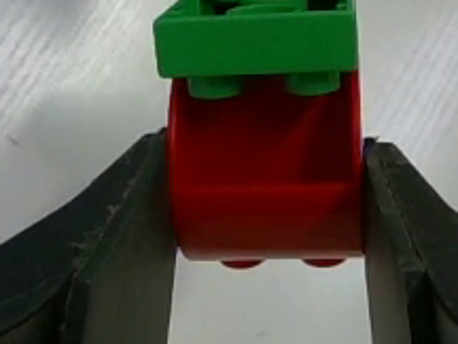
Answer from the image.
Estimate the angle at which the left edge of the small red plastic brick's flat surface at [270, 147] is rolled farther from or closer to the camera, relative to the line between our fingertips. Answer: 3° farther from the camera.
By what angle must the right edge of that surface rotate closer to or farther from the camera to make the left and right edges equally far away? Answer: Turn it 6° farther from the camera.
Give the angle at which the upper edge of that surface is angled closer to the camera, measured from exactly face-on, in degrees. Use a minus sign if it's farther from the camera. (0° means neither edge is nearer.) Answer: -6
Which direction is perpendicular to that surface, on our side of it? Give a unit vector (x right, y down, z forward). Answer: [-0.15, -0.07, -0.99]
